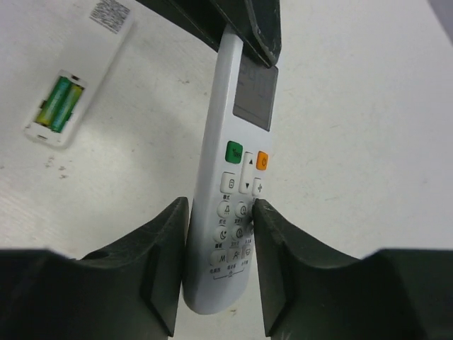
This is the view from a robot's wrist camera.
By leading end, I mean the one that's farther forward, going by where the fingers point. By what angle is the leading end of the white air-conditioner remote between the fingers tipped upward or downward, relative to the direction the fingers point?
Up by 39 deg
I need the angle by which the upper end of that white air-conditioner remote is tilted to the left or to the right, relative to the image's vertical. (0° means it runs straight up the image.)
Right by 7 deg
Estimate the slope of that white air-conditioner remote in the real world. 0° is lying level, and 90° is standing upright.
3 deg
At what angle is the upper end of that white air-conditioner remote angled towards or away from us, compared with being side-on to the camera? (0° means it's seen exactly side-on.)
Away by 1 deg
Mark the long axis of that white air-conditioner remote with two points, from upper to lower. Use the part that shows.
(249, 29) and (212, 315)
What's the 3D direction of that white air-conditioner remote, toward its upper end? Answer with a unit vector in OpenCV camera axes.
(0.13, -0.99, 0.02)
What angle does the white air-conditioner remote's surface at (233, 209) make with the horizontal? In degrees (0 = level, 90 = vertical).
21 deg
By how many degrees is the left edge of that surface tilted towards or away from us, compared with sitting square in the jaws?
Towards by 44 deg
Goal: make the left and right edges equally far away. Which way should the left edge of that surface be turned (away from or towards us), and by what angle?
Turn it away from us by 47 deg
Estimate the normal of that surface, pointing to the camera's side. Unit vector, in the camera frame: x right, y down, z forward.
(0.70, 0.09, -0.71)
